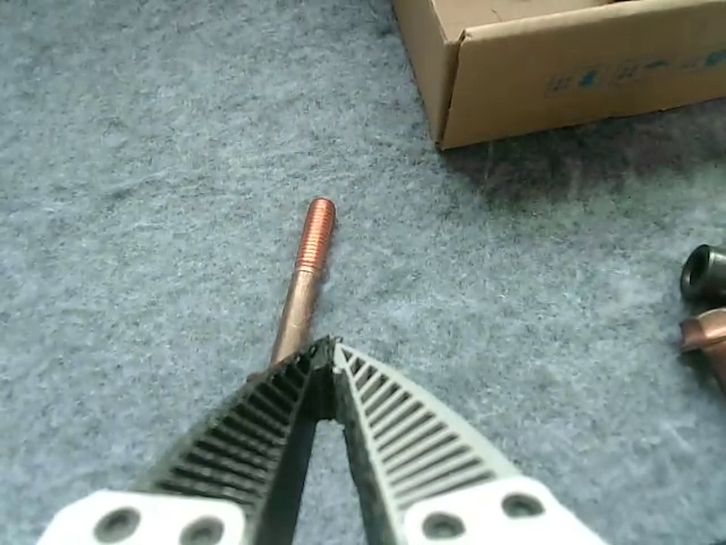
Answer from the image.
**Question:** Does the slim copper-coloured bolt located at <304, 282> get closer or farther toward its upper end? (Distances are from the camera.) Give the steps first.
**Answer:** Ends: upper <326, 198>; lower <282, 367>
Axis, lower to upper (right, down, forward): x=0.18, y=-0.88, z=0.44
Result: Farther.

